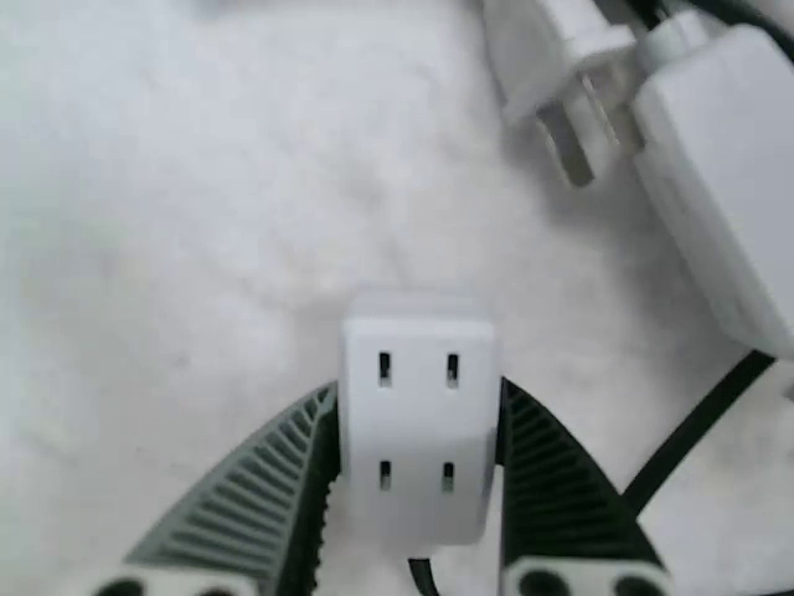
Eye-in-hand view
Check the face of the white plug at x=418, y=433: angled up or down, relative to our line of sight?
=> Down
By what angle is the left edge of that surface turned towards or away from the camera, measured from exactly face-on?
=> Away by 3 degrees
